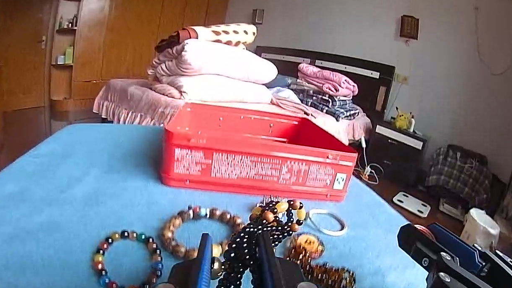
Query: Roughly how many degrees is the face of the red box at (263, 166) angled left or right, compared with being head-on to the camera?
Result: right by 10 deg
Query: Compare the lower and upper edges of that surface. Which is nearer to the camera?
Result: upper
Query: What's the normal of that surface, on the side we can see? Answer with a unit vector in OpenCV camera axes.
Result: [0.14, 0.29, -0.94]
